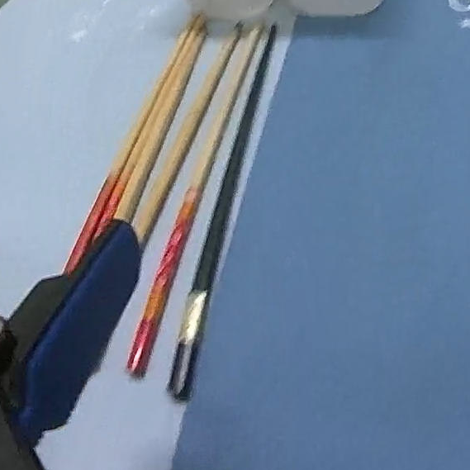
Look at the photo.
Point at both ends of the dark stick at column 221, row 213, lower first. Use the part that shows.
column 175, row 399 and column 275, row 26
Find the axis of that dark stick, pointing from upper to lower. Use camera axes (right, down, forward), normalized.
[-0.19, 0.79, -0.58]
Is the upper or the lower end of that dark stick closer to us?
The lower end.
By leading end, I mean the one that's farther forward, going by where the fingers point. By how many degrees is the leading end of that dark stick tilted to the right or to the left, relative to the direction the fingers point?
To the right by 3°.
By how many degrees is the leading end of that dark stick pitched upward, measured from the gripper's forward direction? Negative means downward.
21
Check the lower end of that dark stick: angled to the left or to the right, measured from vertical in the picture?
To the left.
